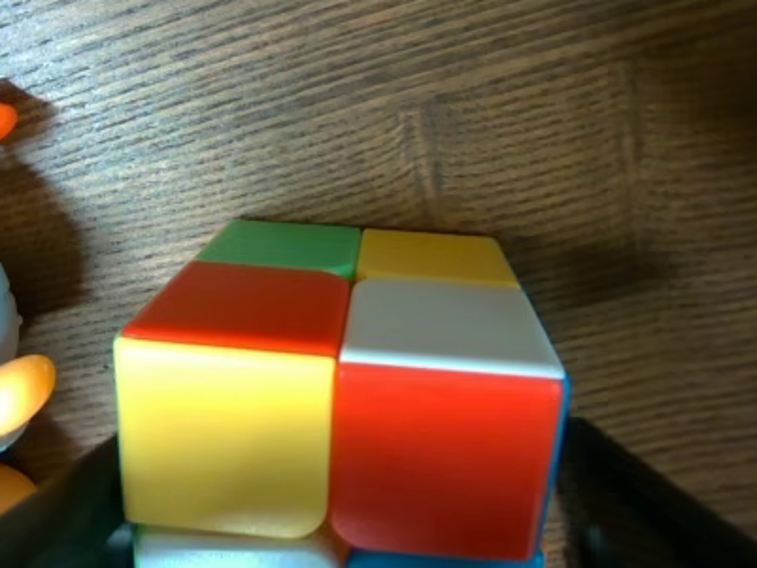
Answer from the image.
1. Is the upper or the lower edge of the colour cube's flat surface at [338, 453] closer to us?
upper
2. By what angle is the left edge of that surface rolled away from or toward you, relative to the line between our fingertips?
away by 2 deg
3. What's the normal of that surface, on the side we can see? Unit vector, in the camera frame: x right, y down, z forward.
(-0.03, 0.36, -0.93)
